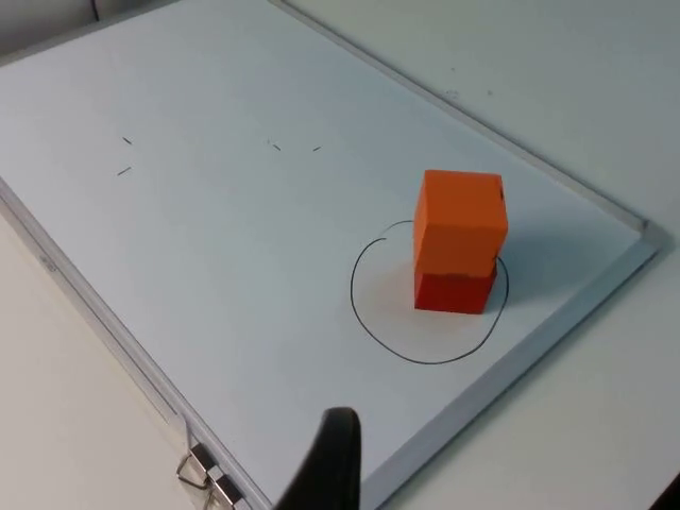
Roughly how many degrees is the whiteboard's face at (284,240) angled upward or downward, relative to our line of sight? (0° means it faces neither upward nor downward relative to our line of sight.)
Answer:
upward by 43°
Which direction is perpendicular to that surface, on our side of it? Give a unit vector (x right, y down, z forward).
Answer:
x=0.03, y=-0.66, z=-0.75
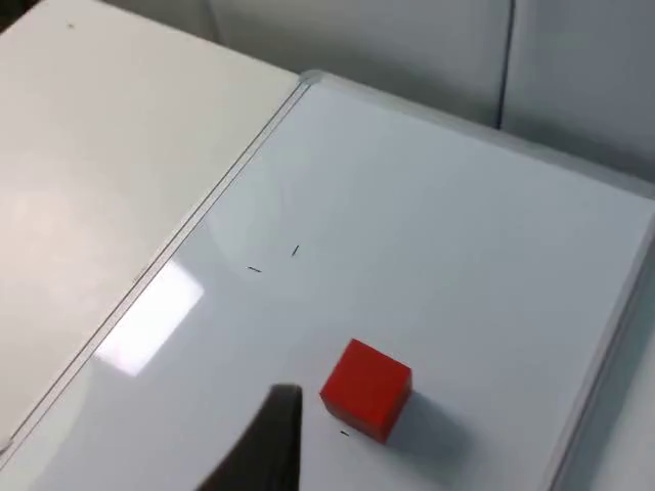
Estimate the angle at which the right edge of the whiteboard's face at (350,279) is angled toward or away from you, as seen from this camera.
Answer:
toward me by 8°
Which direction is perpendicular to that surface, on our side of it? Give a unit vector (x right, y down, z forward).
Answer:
x=-0.15, y=-0.52, z=-0.84
